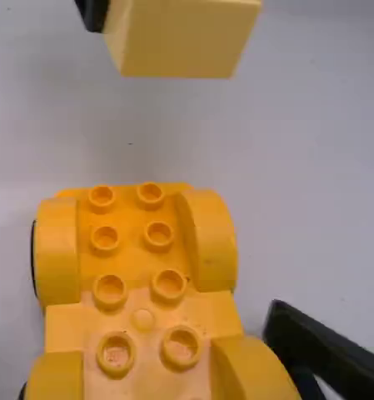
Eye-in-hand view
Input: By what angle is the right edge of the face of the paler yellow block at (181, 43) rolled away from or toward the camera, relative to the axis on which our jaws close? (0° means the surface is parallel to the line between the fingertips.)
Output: 6 deg away from the camera.
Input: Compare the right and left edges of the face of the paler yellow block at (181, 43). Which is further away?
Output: The right edge.
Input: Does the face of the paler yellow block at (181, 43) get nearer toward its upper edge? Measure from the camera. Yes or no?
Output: Yes.
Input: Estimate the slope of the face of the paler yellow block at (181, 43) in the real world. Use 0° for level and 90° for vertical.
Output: 89 deg.
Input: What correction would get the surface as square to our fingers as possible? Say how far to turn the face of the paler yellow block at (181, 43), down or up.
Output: Turn it 24 deg up.
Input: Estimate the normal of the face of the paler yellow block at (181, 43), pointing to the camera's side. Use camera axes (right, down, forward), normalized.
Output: [0.24, 0.76, -0.61]
